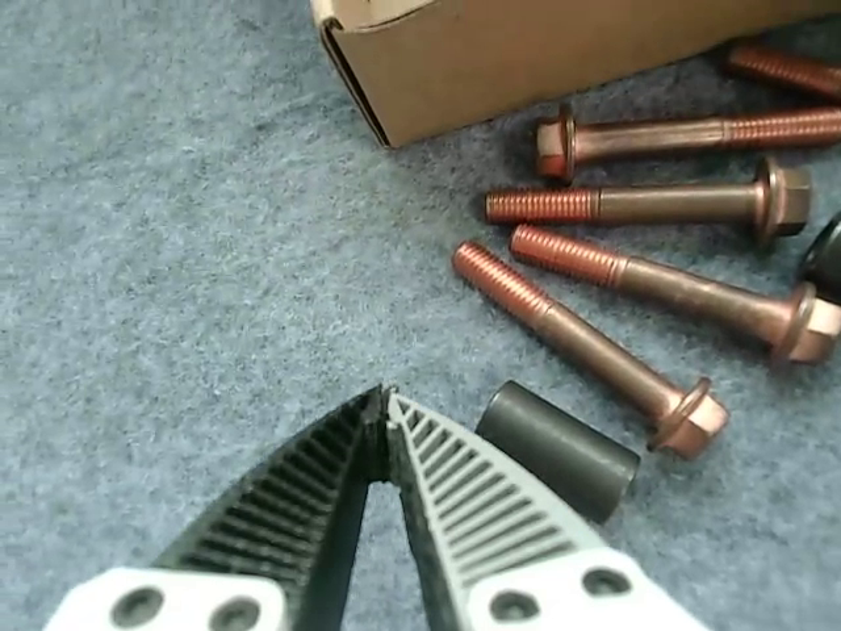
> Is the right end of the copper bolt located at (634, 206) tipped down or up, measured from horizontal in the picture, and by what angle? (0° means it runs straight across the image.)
1 degree up
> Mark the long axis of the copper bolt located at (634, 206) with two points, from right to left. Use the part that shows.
(809, 201) and (485, 210)
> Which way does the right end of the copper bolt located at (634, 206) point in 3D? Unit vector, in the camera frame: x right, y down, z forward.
[0.95, 0.03, -0.31]
